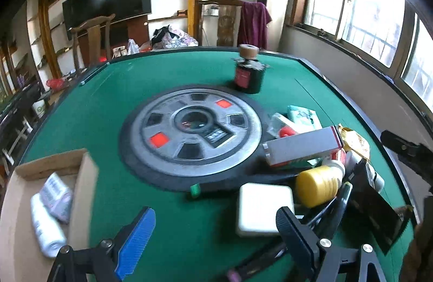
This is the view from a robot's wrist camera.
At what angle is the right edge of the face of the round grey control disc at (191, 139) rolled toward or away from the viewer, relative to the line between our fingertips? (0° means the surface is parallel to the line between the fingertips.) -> 2° away from the viewer.
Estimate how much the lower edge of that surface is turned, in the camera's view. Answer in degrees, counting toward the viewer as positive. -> 45
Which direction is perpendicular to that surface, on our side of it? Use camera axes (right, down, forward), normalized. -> [0.05, -0.69, -0.72]
